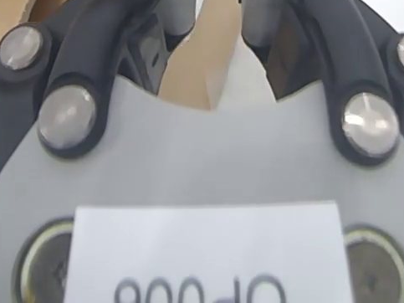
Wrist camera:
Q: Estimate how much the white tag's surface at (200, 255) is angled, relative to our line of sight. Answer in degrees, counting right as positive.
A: -2
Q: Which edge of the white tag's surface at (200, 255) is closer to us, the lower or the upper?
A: the lower edge
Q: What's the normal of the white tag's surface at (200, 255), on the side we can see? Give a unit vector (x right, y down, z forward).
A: x=-0.04, y=-0.33, z=-0.94
